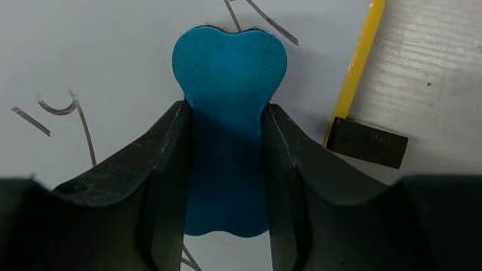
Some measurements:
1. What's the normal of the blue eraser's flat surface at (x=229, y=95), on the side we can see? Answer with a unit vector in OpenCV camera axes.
x=0.05, y=0.22, z=-0.98
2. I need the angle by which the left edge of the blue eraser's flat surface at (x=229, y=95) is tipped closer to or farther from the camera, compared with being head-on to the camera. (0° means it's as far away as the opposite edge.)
1° closer
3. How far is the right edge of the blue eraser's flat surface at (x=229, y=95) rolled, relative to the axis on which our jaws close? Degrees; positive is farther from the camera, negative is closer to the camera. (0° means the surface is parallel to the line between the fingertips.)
1
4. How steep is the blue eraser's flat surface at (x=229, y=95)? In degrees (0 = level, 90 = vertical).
29°
